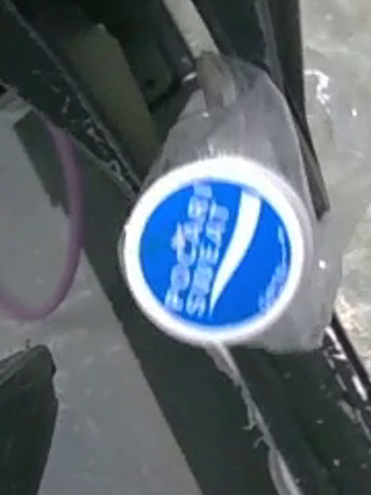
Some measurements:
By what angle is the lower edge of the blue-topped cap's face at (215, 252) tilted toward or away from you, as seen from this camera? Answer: 5° away
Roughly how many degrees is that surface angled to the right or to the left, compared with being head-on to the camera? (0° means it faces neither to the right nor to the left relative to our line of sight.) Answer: 10° left
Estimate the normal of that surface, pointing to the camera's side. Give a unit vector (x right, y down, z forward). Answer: (-0.20, 0.08, -0.98)
